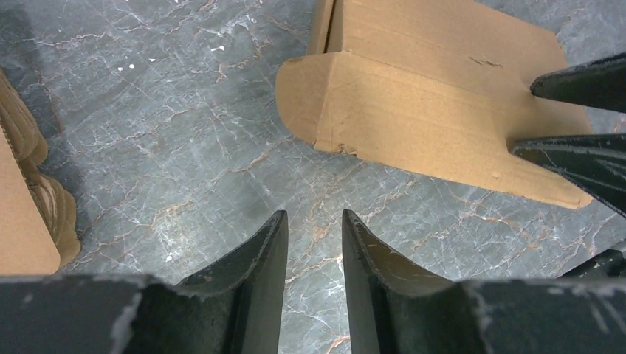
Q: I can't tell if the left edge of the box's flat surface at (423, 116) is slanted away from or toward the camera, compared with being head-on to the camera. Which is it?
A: toward the camera
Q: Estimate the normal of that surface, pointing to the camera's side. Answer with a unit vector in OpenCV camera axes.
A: x=0.23, y=0.00, z=-0.97
